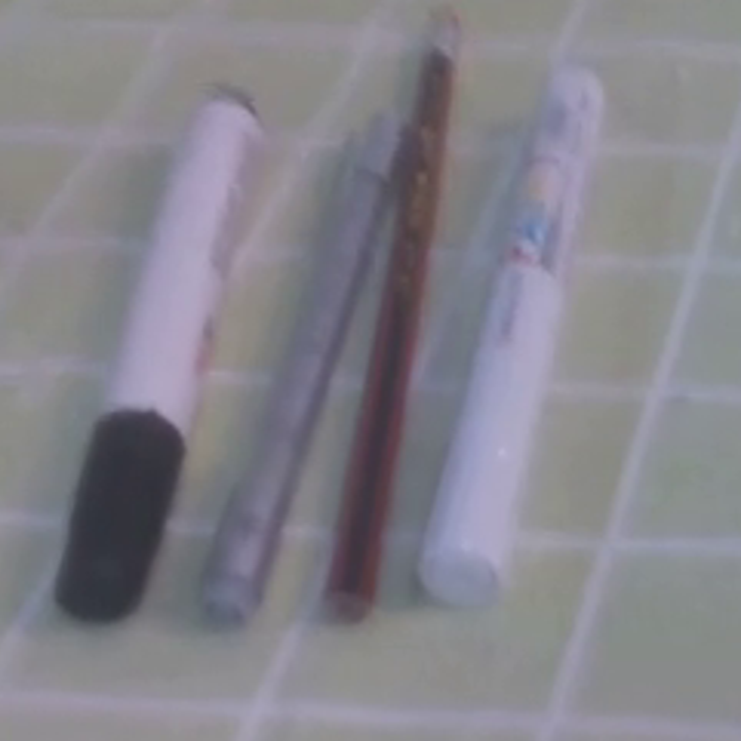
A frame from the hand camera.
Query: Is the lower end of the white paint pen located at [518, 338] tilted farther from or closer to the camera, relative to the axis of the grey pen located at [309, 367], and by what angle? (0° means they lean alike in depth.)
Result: farther from the camera by 4 degrees
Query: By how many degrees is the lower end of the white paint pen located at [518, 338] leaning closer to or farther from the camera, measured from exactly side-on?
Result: closer to the camera by 47 degrees
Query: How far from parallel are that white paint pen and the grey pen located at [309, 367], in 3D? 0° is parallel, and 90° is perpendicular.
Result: 4 degrees
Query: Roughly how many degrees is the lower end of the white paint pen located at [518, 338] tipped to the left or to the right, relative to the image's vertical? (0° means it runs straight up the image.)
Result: to the left by 13 degrees
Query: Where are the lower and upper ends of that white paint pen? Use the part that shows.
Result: [454, 606] and [581, 68]
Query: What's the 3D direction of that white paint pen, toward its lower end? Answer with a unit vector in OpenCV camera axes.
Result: (-0.21, 0.70, -0.69)
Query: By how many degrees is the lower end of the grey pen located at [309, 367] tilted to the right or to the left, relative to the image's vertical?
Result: to the left by 19 degrees
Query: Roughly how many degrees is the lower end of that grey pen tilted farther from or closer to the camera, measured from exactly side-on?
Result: closer to the camera by 48 degrees
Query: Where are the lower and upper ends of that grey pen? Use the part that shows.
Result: [220, 622] and [394, 116]
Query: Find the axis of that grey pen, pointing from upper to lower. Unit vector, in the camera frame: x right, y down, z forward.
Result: (-0.19, 0.65, -0.74)
